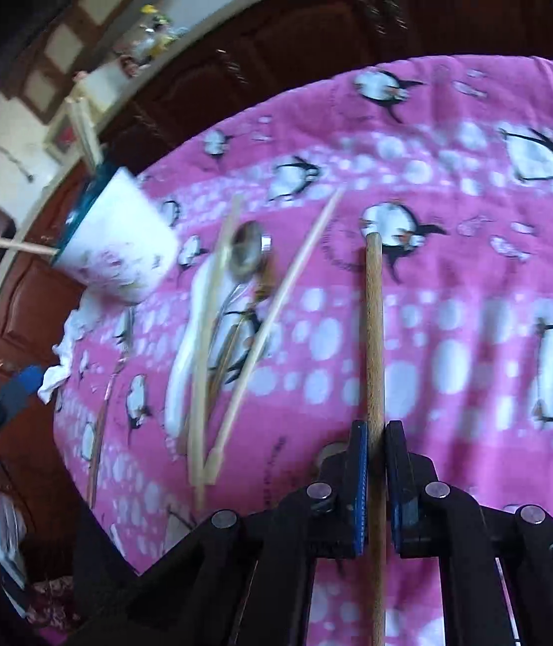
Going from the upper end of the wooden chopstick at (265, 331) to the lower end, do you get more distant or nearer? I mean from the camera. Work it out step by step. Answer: Ends: lower (207, 483); upper (341, 187)
Axis, upper to lower (right, down, forward): x=-0.41, y=0.89, z=-0.22
Result: nearer
